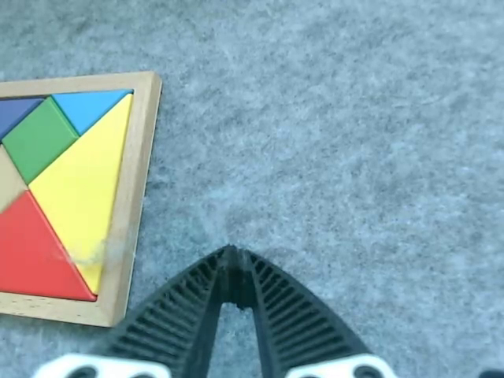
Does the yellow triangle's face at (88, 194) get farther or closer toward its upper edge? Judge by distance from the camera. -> farther
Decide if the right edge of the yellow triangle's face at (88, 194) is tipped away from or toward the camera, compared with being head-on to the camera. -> toward the camera
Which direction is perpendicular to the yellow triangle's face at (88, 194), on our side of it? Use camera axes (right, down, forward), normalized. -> (-0.23, -0.27, -0.94)
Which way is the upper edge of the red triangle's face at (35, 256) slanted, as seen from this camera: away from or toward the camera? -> away from the camera
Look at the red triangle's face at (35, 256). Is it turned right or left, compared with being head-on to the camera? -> left
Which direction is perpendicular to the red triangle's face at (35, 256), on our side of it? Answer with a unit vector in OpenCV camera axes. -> (-0.24, -0.25, -0.94)
